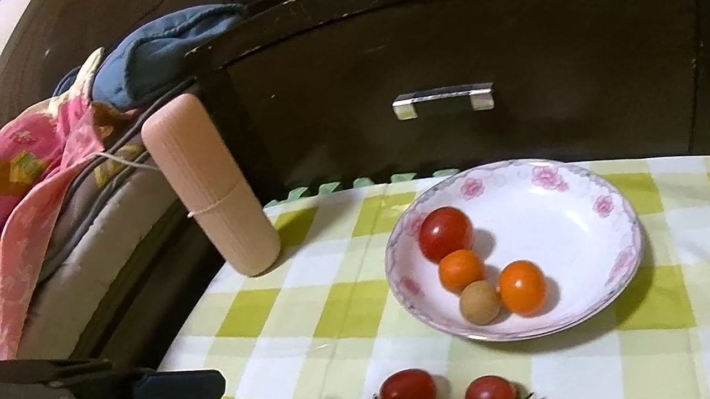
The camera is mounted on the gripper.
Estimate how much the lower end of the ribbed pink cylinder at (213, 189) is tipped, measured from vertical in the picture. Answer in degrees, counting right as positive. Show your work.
Ends: lower (266, 273); upper (167, 103)
Result: 30
